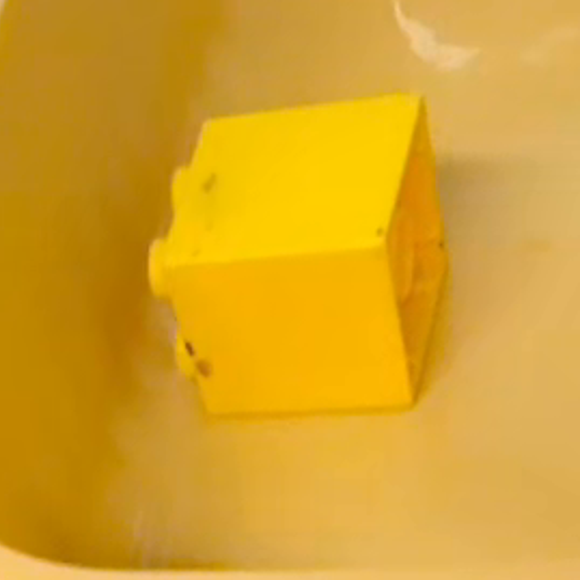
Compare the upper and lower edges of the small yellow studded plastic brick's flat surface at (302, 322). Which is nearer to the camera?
Upper

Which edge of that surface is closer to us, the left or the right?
Right

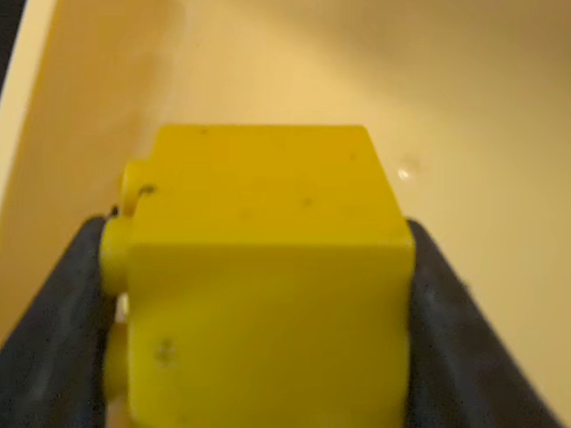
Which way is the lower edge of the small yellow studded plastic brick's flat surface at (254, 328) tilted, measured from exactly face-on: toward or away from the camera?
Away

